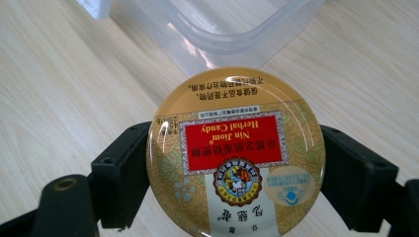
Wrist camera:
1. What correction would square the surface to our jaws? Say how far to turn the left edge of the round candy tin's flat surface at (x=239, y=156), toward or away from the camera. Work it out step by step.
Normal (right, down, forward): (-0.03, -0.13, -0.99)
Line between the fingertips: (1.00, 0.01, 0.01)
Result: turn it 2° toward the camera
